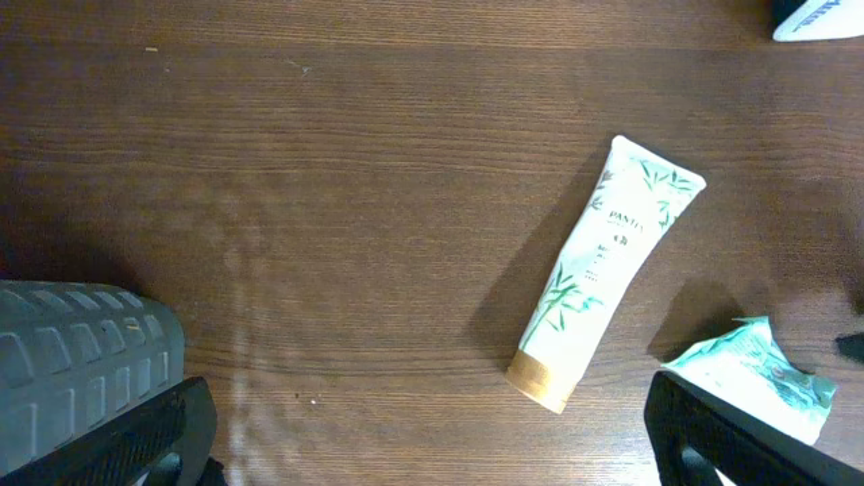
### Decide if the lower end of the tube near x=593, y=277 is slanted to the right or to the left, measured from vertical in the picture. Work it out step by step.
Ends: lower x=529, y=397; upper x=659, y=150
Result: Left.

